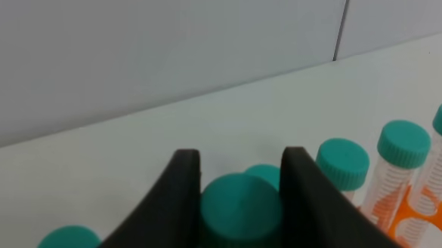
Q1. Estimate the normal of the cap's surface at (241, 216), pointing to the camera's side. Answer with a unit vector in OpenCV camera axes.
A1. x=0.07, y=-0.74, z=-0.66

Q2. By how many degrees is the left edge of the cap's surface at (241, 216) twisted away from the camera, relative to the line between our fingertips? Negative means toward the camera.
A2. -5

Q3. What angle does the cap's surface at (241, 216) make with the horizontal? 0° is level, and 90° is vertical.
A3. 2°

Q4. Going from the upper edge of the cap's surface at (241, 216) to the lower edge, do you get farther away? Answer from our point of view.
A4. No

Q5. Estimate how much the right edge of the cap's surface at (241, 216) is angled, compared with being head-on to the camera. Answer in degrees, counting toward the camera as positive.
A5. -7

